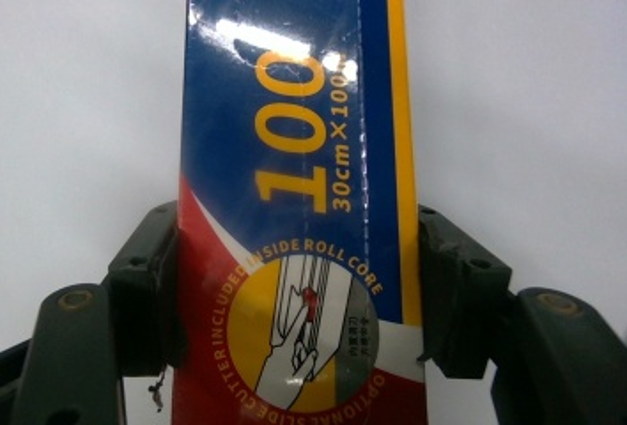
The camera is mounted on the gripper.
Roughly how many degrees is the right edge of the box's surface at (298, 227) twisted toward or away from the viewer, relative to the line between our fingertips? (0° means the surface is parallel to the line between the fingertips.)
Toward the viewer by 1°
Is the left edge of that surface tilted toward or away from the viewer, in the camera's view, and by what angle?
Toward the viewer by 6°
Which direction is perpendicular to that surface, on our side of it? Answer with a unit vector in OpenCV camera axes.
(0.14, -0.17, -0.98)
